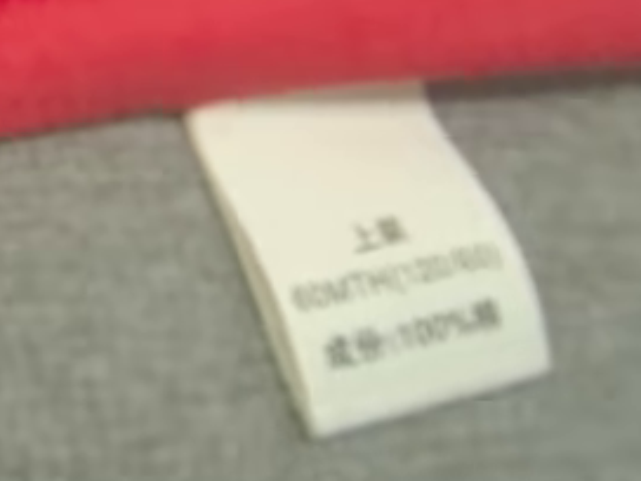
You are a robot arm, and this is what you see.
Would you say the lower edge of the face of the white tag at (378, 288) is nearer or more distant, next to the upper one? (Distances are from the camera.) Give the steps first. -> Normal (right, down, forward): x=0.58, y=-0.27, z=-0.77
Result: nearer
